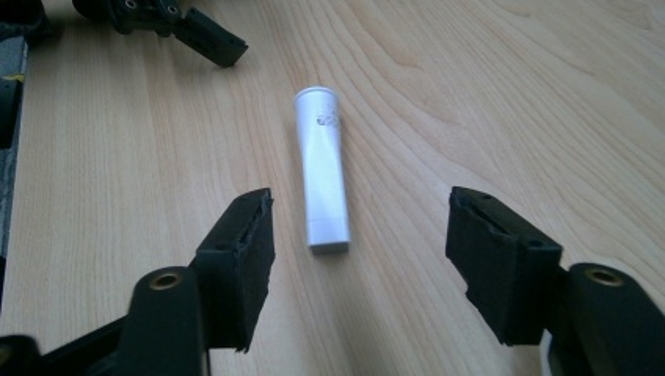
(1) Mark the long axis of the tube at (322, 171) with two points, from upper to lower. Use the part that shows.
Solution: (314, 86) and (331, 253)
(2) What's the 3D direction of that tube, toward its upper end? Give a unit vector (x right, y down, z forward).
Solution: [-0.10, -0.90, 0.42]
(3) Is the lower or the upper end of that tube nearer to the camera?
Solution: The lower end.
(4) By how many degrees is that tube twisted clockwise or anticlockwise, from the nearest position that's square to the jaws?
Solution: 8° anticlockwise.
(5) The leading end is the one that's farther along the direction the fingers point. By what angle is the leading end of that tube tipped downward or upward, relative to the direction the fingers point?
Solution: 47° upward.
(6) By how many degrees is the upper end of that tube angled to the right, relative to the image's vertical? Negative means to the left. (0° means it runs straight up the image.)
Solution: -6
